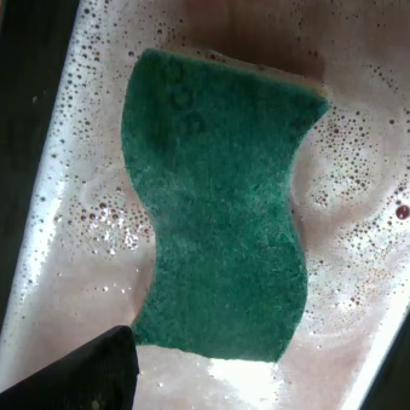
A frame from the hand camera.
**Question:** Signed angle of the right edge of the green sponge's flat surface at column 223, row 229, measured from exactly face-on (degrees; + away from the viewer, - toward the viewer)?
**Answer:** -1

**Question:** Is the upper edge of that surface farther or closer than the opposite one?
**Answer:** Closer.

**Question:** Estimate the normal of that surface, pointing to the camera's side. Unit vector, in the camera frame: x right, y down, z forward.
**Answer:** x=-0.07, y=0.27, z=-0.96

